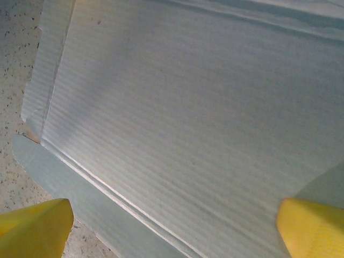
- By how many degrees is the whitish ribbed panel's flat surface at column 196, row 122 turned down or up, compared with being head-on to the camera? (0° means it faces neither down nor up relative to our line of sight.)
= 0°
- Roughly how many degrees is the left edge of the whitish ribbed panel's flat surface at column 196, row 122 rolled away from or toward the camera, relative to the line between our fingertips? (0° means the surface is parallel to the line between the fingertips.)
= Away by 25°
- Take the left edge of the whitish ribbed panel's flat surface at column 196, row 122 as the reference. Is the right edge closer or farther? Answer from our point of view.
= Closer
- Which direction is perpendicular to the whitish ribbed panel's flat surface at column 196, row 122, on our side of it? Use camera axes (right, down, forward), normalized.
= (-0.44, 0.03, -0.90)
